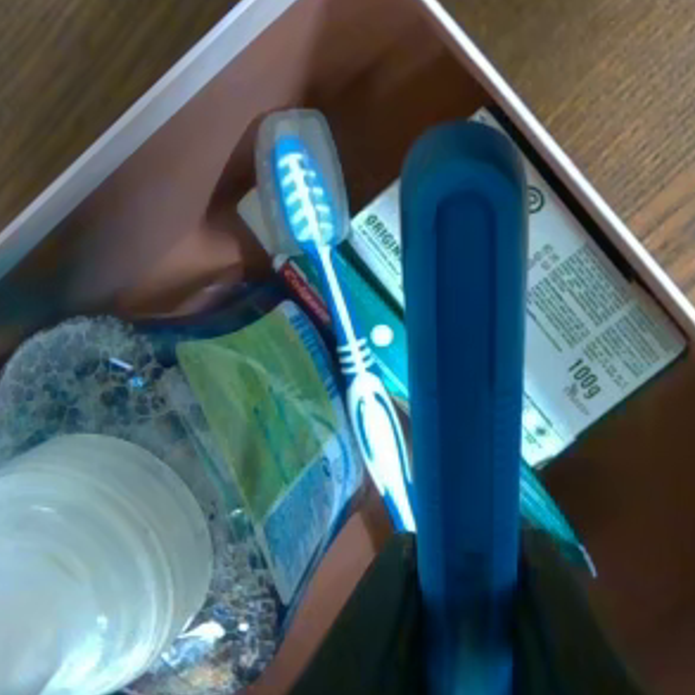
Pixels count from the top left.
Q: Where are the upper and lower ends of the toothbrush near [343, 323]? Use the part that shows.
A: [277, 112] and [409, 531]
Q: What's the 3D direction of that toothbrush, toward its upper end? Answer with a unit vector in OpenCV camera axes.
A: [-0.28, -0.89, -0.35]
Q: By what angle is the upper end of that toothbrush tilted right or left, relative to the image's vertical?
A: Left by 17°
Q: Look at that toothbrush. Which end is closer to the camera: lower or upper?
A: The upper end
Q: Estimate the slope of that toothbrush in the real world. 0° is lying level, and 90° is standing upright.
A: 13°
